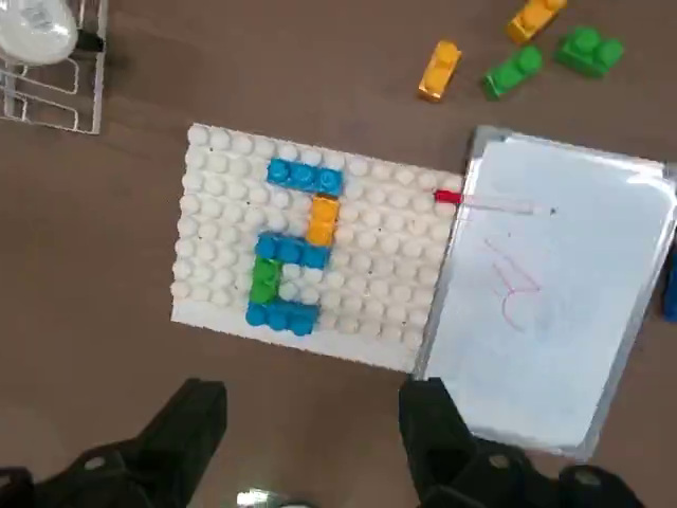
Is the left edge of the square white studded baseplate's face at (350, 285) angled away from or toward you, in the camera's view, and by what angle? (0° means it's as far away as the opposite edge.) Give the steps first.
Normal (right, down, forward): (-0.08, 0.18, -0.98)
Result: 3 degrees away from me
